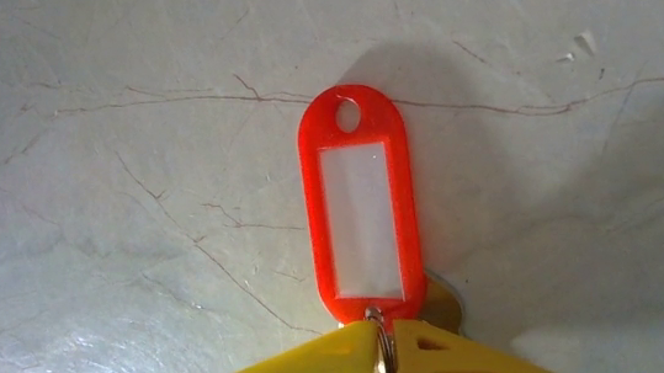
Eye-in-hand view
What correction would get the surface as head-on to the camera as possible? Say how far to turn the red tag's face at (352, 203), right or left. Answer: Turn it 25° right
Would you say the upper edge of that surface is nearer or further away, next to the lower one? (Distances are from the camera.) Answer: Nearer
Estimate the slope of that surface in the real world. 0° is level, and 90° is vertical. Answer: 1°
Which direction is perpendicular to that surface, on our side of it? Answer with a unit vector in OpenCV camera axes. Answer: [-0.45, 0.21, -0.87]
